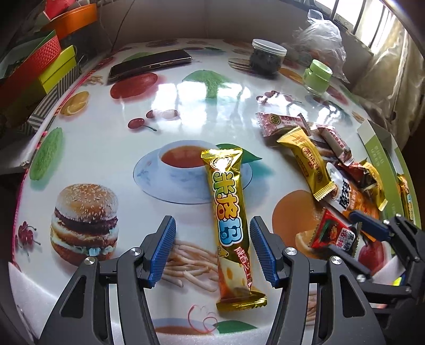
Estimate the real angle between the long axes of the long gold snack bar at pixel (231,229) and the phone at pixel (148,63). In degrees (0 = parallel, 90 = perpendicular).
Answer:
71°.
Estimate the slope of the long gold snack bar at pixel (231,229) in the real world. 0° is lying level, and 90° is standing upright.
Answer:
6°.
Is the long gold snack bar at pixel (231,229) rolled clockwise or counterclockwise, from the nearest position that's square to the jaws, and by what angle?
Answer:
6° counterclockwise.
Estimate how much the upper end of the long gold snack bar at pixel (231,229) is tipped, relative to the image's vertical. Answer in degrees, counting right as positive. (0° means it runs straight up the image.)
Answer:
-6
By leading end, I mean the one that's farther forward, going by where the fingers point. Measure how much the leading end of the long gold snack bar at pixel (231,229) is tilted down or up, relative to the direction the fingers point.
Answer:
54° up.
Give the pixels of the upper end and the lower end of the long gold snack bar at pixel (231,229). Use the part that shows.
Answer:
(221,147) and (237,310)
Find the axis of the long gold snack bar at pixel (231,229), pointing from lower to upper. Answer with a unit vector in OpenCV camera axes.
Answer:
[-0.08, -0.92, 0.39]
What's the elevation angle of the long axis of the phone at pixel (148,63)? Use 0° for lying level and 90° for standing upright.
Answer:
1°.
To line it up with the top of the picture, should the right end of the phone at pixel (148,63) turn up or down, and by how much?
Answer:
Turn it 15° down.
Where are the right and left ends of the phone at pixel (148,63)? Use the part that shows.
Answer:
(191,55) and (107,77)
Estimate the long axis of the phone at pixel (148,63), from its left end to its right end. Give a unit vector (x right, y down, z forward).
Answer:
[0.91, -0.33, 0.26]
